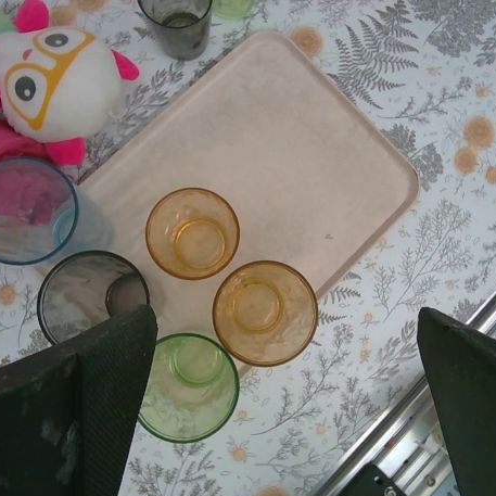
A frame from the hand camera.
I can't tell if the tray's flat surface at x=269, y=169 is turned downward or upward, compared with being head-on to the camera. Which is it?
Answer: Up.
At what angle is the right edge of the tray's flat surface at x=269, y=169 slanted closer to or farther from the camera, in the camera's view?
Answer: Farther by 5 degrees.
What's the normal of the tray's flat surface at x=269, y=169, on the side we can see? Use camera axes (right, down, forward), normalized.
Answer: (0.03, -0.10, -0.99)
